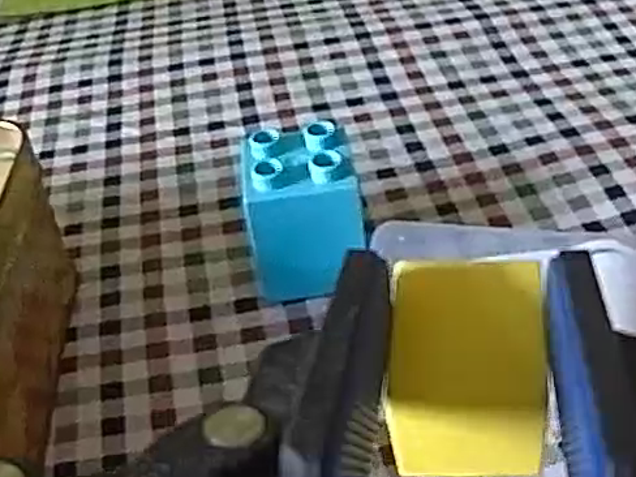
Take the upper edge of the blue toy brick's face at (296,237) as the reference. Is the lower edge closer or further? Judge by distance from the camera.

Further

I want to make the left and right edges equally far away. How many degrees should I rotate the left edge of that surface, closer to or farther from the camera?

Turn it 2 degrees farther from the camera

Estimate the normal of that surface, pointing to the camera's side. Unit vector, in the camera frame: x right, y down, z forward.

x=0.05, y=0.61, z=-0.79

